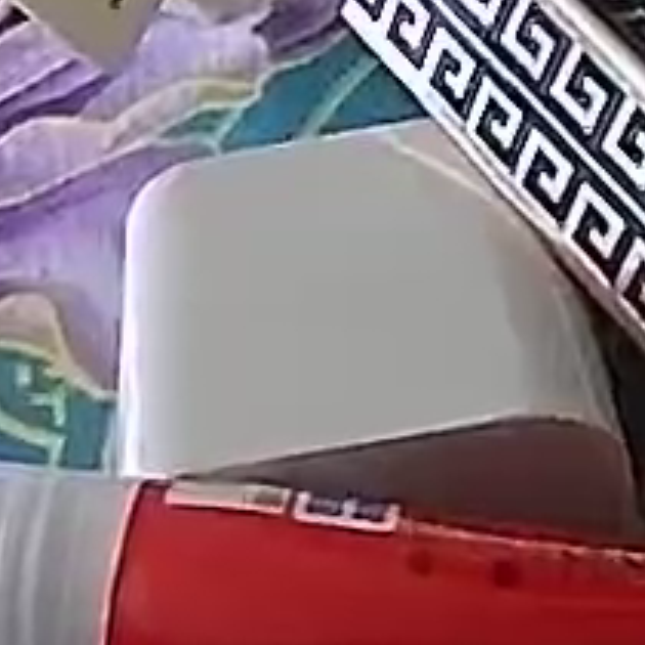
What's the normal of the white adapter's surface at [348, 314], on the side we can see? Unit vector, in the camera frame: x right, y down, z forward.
[-0.17, -0.72, -0.67]

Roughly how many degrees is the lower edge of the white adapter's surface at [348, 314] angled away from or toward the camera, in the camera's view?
47 degrees toward the camera

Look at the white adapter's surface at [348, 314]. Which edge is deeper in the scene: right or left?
The left edge

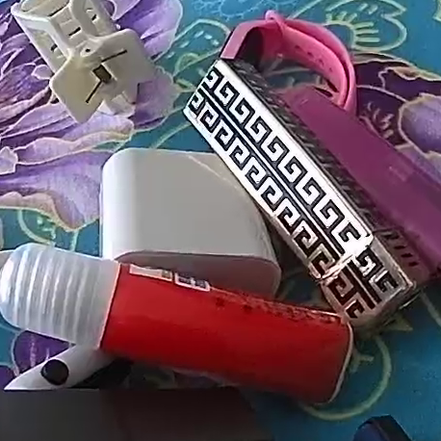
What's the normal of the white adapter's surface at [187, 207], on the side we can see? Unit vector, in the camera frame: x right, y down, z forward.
[0.13, -0.73, -0.67]

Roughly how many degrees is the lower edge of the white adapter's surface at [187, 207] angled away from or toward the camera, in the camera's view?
48 degrees toward the camera

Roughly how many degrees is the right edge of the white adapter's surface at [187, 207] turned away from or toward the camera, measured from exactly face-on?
8 degrees away from the camera

